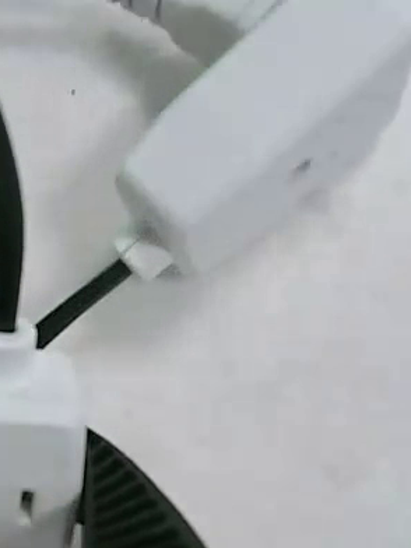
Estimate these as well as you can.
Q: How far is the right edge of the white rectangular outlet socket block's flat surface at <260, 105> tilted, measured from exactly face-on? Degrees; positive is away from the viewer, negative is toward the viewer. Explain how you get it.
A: Normal (right, down, forward): (-0.01, -0.26, -0.97)
Result: 2
